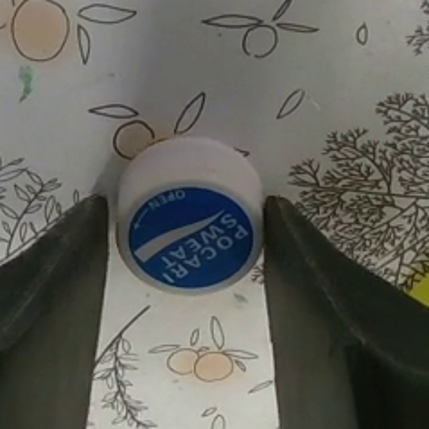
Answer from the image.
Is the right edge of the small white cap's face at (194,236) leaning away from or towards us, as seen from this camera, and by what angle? 1° away
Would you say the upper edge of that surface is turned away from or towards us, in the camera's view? Towards
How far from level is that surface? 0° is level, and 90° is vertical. 1°
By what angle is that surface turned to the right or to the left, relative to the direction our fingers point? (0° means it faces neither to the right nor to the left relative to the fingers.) 1° right
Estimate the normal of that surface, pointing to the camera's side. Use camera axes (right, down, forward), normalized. (0.04, 0.59, -0.81)
